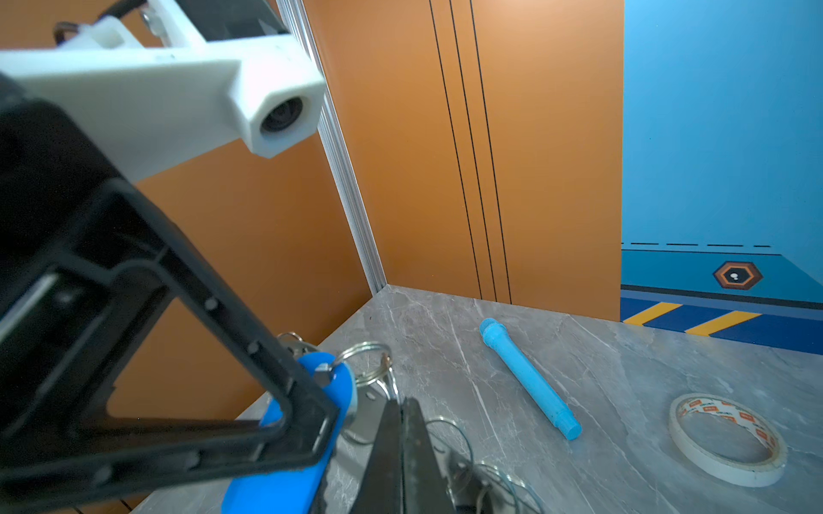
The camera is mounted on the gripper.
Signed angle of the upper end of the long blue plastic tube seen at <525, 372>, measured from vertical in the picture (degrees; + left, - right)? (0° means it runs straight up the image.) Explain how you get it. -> Ends: upper <483, 320>; lower <577, 437>
Result: 39
